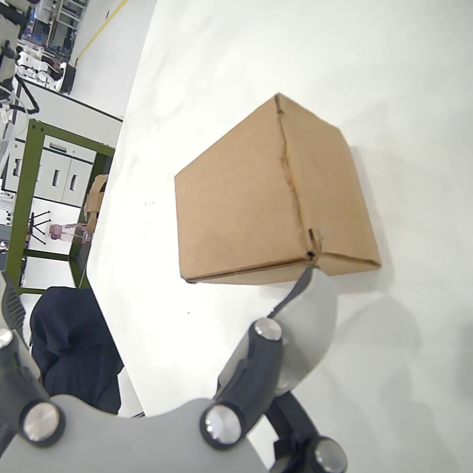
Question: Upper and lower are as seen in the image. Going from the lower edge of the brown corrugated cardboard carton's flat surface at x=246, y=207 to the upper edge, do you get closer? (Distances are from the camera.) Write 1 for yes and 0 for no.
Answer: 0

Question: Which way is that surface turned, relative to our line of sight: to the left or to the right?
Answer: left

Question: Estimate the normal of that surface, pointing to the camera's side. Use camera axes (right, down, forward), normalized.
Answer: x=-0.62, y=-0.17, z=-0.77

